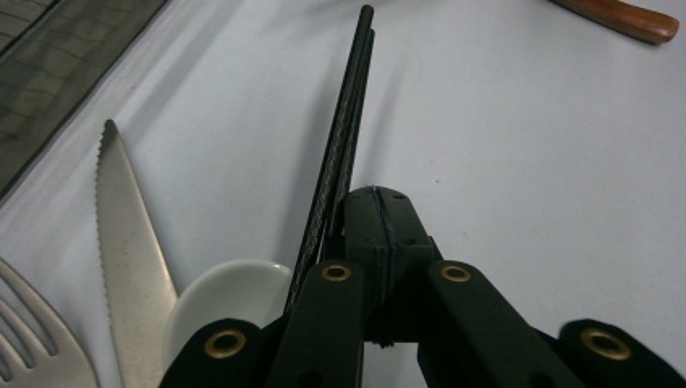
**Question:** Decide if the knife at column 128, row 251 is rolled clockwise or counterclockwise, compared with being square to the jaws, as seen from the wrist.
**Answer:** counterclockwise

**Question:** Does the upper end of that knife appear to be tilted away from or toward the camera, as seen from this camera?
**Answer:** away from the camera

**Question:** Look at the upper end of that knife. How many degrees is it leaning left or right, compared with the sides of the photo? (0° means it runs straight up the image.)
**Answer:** left by 10°

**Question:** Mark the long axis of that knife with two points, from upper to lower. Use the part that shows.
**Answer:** column 106, row 120 and column 152, row 387

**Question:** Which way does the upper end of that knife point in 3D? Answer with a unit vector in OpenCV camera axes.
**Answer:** [-0.37, -0.86, 0.35]

